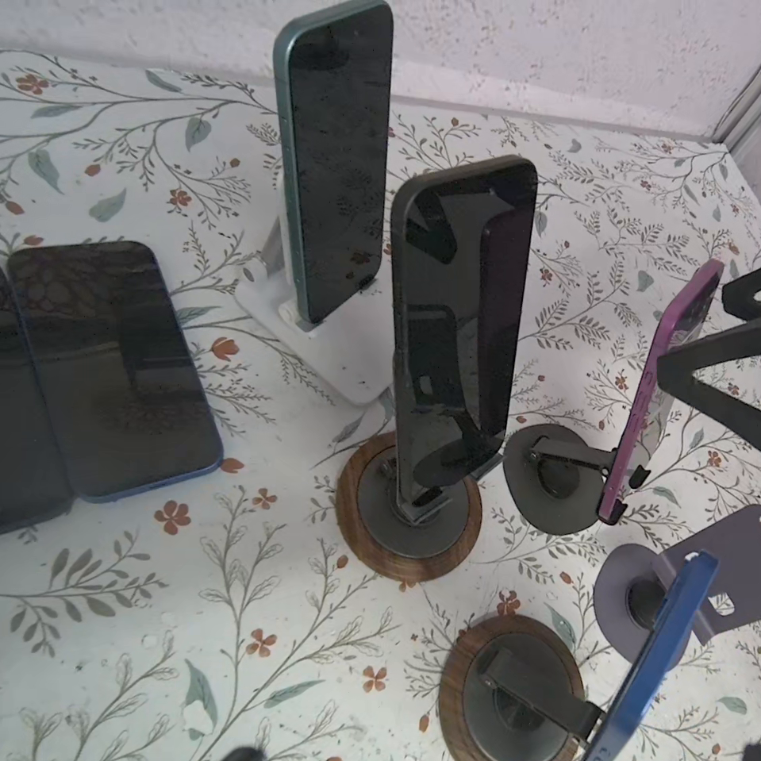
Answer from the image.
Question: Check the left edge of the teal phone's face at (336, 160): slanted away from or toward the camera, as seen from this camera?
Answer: toward

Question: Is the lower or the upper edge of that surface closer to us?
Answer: the upper edge

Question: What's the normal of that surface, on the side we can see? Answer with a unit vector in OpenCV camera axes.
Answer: x=0.78, y=0.50, z=-0.37

